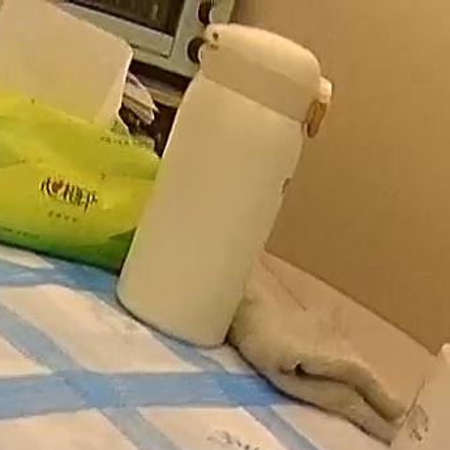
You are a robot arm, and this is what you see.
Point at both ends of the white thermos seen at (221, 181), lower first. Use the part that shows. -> (155, 329) and (279, 34)
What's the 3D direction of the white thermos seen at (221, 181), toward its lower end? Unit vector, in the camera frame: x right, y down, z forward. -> [-0.44, 0.88, 0.19]
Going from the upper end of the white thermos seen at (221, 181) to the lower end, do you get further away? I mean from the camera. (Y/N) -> Y
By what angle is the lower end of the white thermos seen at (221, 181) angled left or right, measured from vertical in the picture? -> 23 degrees left.
